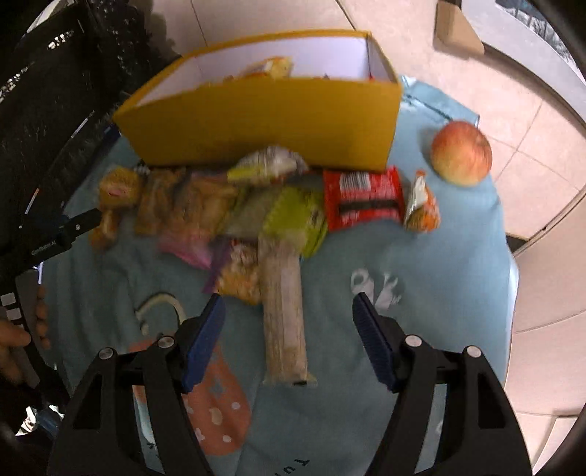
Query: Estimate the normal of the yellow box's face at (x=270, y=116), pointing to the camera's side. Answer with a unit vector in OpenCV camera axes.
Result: (-0.19, 0.89, -0.40)
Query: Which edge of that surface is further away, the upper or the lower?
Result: lower
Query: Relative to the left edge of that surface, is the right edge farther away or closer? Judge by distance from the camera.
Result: closer
